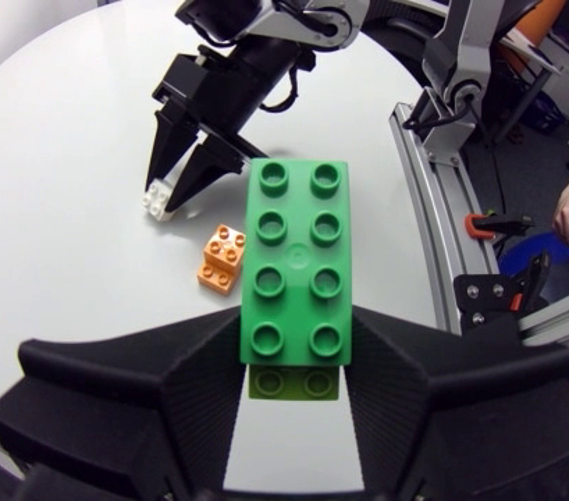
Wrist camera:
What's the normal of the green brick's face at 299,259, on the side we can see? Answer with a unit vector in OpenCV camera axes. x=-0.02, y=-0.29, z=-0.96
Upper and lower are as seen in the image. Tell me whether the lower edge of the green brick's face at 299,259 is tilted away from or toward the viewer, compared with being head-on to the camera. Toward.
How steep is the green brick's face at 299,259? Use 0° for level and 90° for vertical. 13°.
